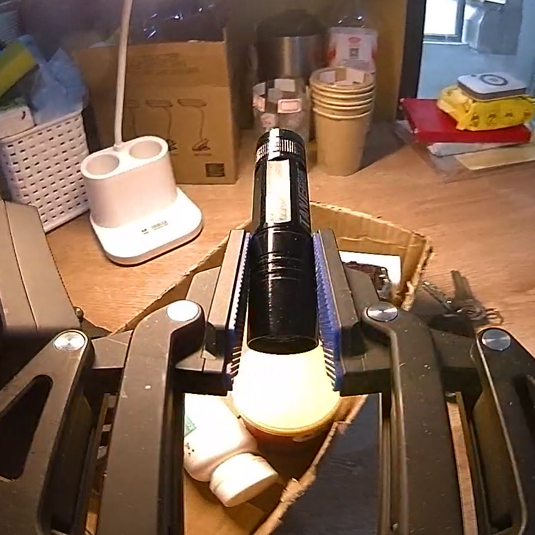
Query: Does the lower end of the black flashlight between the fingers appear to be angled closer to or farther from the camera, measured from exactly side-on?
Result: closer to the camera
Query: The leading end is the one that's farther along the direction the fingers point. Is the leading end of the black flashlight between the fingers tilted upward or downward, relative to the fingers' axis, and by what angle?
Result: upward by 28°
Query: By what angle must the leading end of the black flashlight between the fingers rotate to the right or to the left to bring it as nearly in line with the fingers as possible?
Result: turn it to the left by 1°
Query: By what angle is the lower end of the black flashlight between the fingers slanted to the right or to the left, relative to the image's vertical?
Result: to the left by 1°
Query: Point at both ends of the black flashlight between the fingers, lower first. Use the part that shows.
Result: [277, 353] and [280, 128]
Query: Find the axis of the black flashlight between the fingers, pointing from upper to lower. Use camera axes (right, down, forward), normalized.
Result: [-0.03, 0.88, -0.47]
